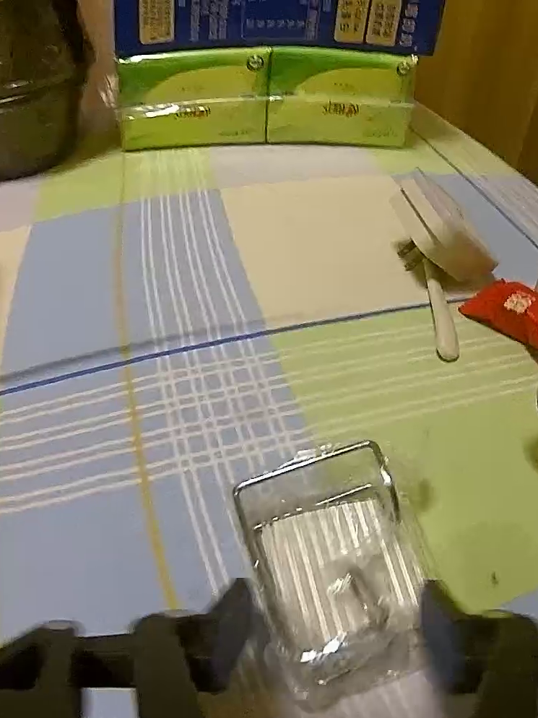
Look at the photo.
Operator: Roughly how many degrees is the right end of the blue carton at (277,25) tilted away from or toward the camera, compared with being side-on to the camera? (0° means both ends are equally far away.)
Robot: Away from the camera by 7°
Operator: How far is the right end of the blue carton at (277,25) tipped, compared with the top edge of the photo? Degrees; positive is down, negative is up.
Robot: 1
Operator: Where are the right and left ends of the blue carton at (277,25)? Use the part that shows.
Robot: (439,39) and (115,36)
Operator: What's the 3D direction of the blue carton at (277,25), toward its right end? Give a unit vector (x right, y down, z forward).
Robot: (0.99, -0.08, 0.10)
